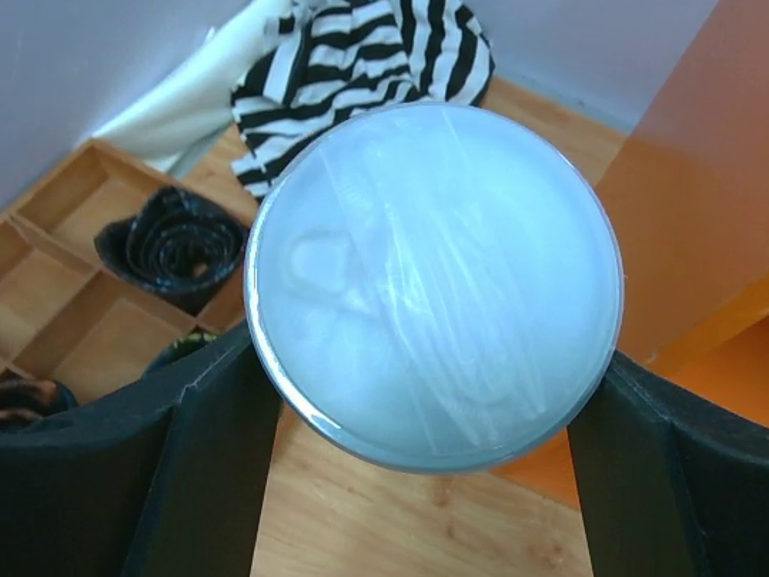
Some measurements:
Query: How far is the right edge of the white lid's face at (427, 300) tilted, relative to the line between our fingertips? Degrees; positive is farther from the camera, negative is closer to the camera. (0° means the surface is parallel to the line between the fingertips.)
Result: 5
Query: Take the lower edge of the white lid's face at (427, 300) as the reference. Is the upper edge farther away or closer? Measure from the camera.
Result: farther away
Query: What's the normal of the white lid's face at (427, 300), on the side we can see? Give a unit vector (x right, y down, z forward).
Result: (0.01, -0.26, -0.96)
